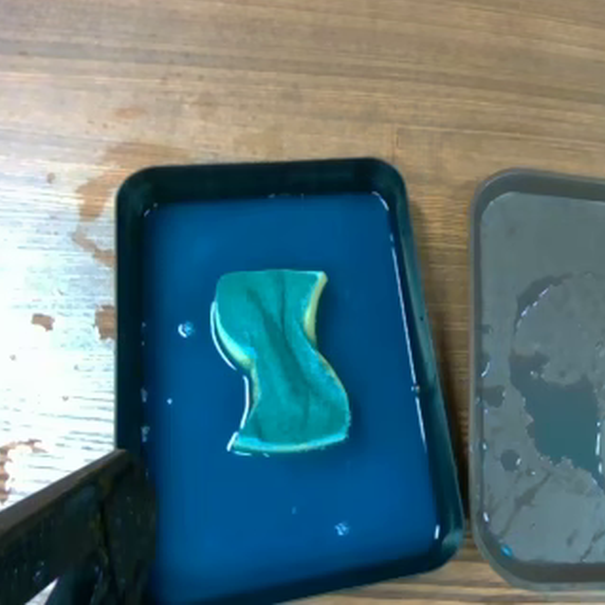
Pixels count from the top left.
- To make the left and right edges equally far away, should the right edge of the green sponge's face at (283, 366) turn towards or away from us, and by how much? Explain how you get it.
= Normal (right, down, forward): [0.02, -0.32, -0.95]
Result: 0°
